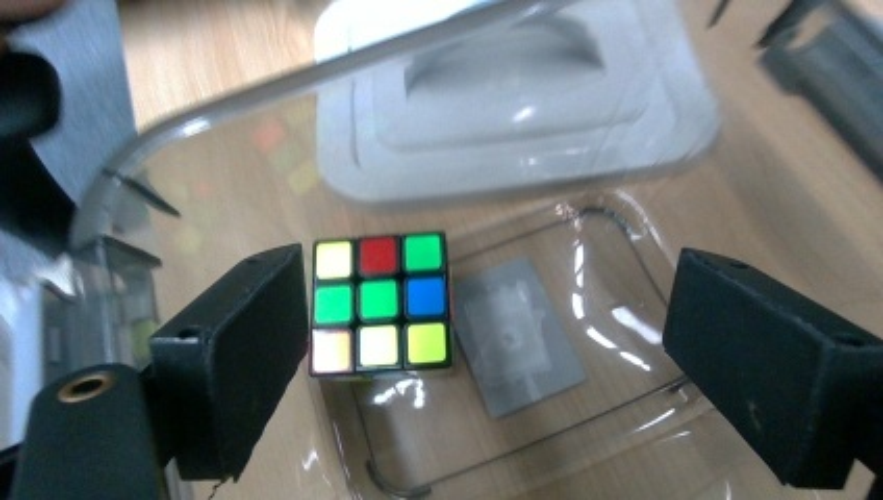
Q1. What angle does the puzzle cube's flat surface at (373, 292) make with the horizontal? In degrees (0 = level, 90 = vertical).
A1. 2 degrees

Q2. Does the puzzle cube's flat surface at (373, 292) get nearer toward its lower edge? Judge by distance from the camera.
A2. yes

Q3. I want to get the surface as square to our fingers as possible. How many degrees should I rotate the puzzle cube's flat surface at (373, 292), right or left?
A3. turn it right by 5 degrees

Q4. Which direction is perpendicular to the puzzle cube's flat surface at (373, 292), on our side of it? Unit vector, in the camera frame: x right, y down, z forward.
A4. [-0.05, -0.33, -0.94]

